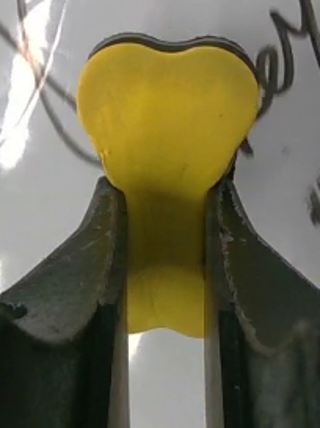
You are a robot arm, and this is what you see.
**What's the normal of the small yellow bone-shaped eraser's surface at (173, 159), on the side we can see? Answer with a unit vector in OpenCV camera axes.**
(-0.02, 0.42, -0.91)

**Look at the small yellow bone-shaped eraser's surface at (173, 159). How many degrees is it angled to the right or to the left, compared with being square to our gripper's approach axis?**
Right by 1°.

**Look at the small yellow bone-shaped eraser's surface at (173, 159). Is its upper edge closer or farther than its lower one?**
Closer.

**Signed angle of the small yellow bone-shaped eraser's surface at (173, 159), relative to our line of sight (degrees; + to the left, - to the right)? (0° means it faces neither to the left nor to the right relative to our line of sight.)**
0

